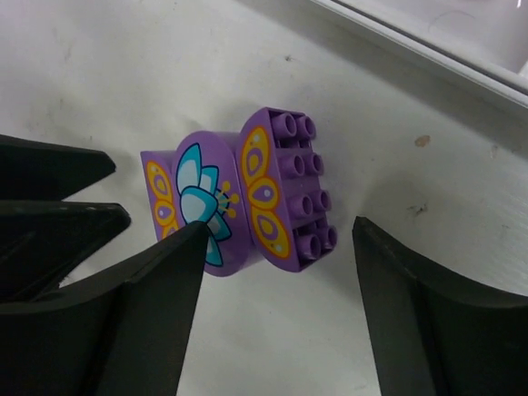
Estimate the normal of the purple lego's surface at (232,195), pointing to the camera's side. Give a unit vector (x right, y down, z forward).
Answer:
[-0.57, 0.13, -0.81]
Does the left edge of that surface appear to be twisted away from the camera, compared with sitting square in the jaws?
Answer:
yes
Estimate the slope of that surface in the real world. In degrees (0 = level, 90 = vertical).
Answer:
0 deg
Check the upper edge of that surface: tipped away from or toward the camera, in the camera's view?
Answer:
toward the camera
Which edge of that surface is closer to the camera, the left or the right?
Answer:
the right edge
